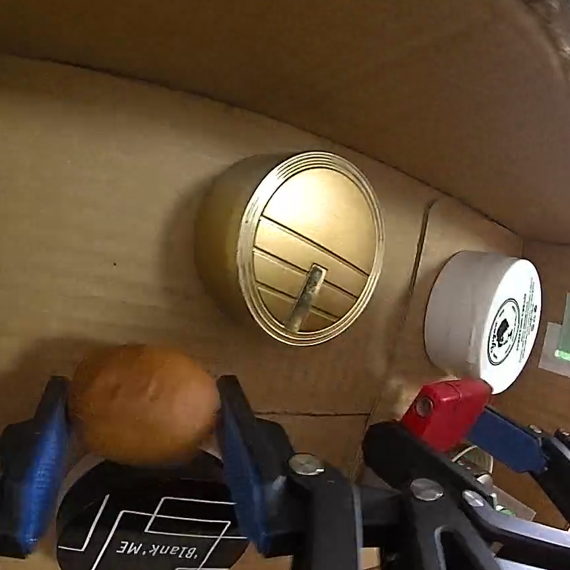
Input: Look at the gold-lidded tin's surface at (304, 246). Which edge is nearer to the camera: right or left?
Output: the left edge
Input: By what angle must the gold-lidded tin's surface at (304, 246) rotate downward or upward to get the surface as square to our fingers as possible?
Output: turn it downward by 4 deg
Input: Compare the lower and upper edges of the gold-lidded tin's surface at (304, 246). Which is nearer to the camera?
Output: the upper edge
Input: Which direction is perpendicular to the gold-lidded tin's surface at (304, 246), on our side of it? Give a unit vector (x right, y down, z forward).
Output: (0.58, 0.20, -0.79)
